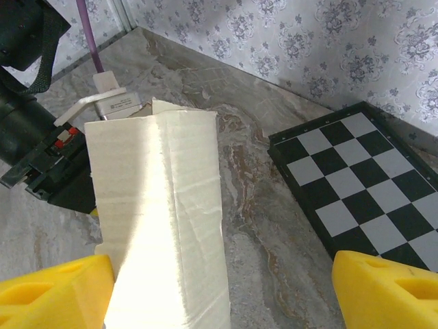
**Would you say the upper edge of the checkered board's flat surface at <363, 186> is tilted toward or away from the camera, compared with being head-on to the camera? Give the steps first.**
Normal (right, down, forward): (-0.10, -0.54, -0.83)
Result: Away.

